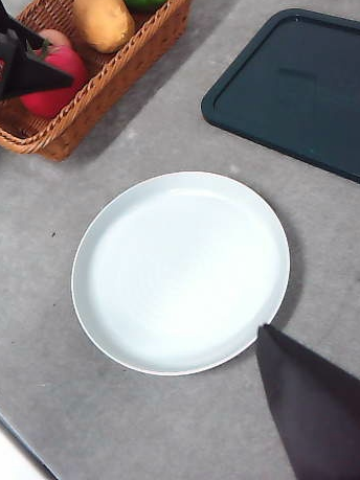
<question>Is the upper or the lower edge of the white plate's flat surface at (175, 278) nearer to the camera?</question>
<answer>lower</answer>
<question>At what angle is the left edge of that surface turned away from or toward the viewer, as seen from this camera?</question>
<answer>15° away</answer>
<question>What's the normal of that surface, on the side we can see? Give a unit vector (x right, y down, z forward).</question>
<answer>[-0.24, -0.46, -0.86]</answer>
